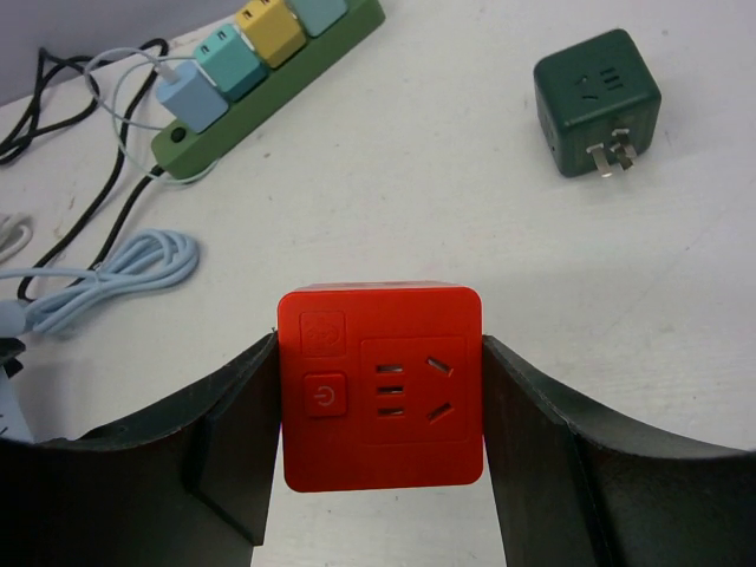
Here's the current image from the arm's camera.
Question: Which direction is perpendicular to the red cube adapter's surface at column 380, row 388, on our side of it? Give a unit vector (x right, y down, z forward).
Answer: x=0.02, y=-0.01, z=-1.00

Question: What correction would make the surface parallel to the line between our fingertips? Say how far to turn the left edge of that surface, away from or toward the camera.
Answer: turn it away from the camera by 2°

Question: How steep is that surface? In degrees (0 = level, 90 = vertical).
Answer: 31°

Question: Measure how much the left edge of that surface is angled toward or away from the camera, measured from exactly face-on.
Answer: toward the camera by 1°

